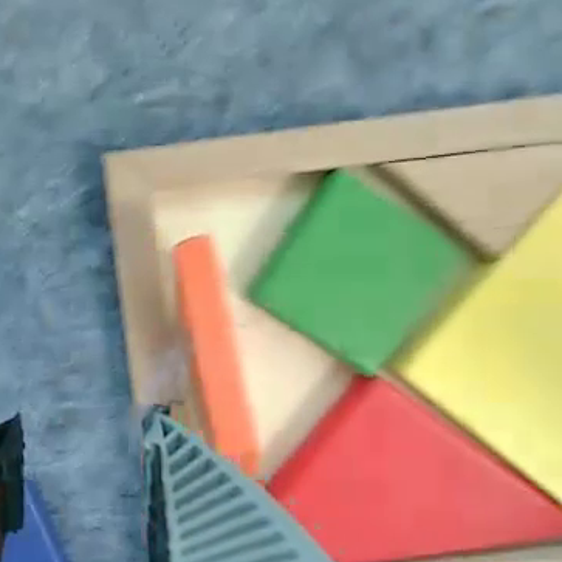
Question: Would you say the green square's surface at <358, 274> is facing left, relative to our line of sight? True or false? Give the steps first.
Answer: Normal (right, down, forward): (0.22, 0.17, -0.96)
Result: False.

